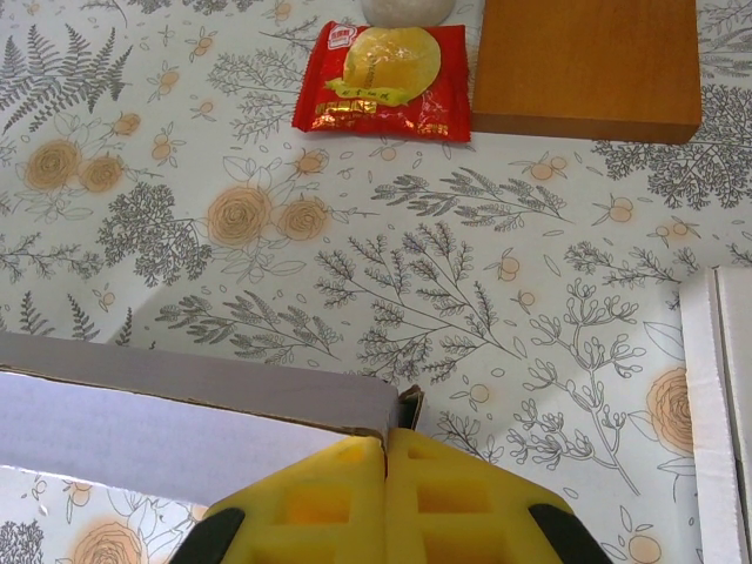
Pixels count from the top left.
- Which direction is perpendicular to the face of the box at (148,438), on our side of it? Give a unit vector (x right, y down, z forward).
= (-0.18, 0.18, -0.97)
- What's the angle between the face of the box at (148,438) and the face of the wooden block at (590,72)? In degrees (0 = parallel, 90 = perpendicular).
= 29°.
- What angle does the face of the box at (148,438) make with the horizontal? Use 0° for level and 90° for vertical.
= 29°.
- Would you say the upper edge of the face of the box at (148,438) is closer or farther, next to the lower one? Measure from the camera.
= Closer.
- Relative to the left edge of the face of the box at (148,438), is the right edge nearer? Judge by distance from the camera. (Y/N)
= Y
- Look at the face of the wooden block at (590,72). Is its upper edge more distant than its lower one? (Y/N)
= Y
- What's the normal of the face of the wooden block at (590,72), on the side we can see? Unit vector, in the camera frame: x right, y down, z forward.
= (-0.14, -0.31, -0.94)
